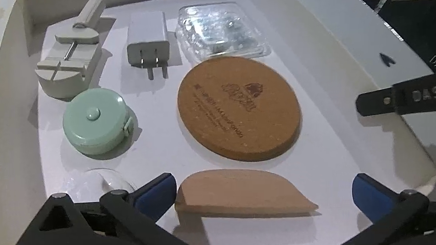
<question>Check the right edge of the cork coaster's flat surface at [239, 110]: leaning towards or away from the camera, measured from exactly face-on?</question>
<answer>Away from the camera</answer>
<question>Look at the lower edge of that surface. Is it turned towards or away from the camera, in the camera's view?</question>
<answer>Towards the camera</answer>
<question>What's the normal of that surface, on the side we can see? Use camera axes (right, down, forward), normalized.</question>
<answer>[0.14, -0.55, -0.82]</answer>
